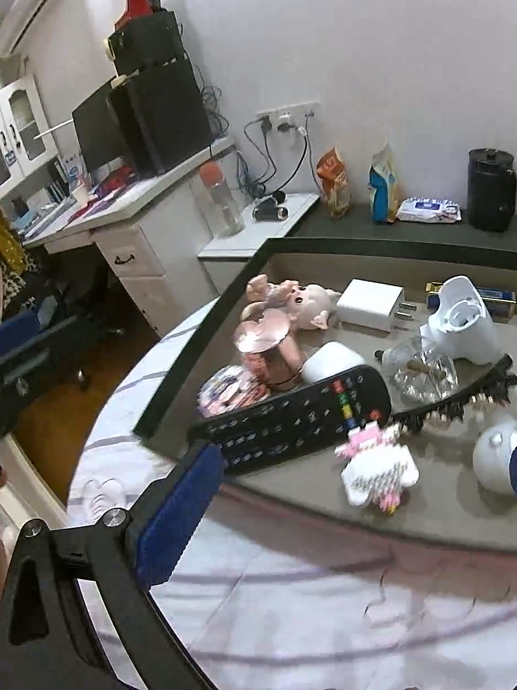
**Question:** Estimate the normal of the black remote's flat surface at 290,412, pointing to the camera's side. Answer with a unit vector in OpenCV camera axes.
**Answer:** x=-0.22, y=-0.08, z=-0.97

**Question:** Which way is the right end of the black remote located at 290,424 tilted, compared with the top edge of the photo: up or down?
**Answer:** up

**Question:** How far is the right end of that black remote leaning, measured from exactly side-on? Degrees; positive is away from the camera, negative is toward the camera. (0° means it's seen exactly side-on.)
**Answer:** -11

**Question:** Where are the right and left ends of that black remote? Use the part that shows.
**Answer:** 387,388 and 194,456

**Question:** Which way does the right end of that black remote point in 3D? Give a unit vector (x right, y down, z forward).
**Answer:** x=0.92, y=-0.34, z=-0.18

